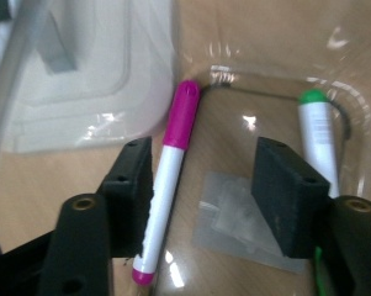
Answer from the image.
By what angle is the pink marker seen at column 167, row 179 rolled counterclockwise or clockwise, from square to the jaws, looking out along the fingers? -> clockwise by 13°
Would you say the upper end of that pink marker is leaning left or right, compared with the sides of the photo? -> right
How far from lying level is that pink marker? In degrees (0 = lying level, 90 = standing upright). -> 1°
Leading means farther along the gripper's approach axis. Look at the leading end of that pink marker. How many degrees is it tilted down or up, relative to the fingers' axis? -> up by 66°
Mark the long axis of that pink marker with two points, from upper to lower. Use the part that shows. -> column 188, row 79 and column 144, row 287
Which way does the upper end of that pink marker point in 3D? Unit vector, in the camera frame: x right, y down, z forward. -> [0.20, -0.97, 0.11]
